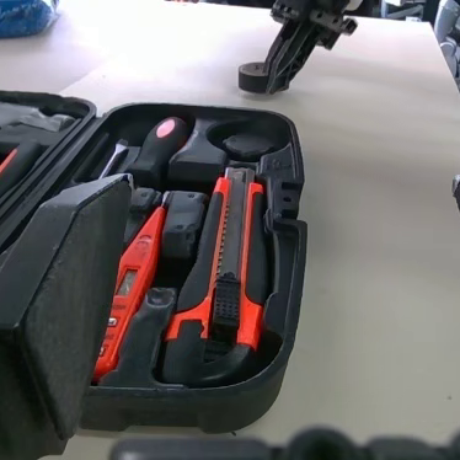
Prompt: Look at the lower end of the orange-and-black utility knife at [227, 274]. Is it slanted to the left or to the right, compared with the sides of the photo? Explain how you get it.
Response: Ends: lower [207, 390]; upper [245, 168]
Result: To the left

